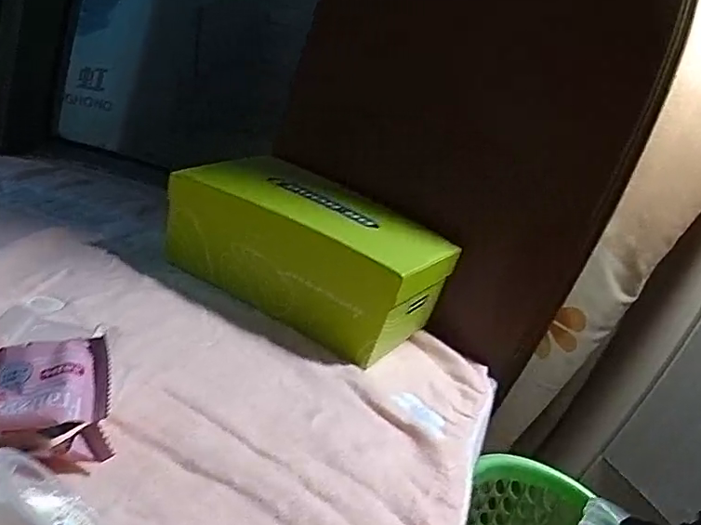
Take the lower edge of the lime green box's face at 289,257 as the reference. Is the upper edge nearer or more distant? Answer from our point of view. Nearer.
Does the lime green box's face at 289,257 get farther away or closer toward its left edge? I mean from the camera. Farther away.
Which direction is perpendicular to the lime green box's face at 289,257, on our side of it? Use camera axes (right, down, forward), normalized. (-0.45, 0.21, -0.87)
